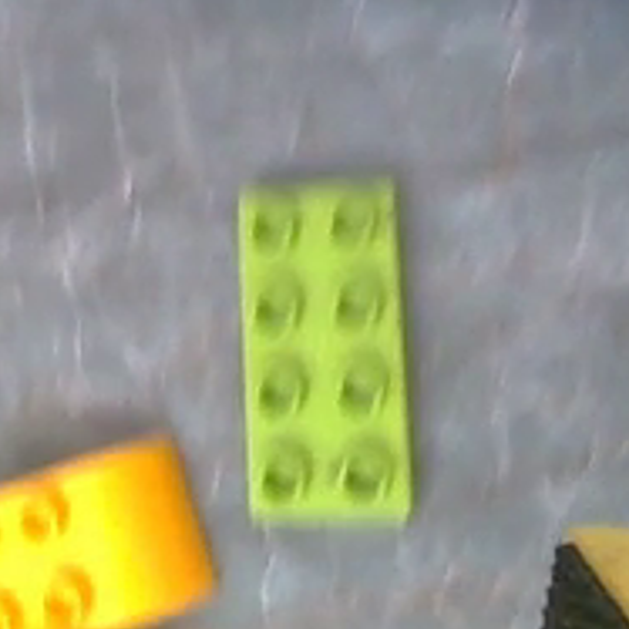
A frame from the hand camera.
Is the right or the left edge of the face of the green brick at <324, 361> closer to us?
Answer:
The right edge
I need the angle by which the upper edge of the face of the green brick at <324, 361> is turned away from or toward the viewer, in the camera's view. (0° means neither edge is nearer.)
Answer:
1 degree away from the viewer
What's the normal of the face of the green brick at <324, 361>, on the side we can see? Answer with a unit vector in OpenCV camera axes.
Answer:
x=-0.26, y=-0.05, z=-0.97
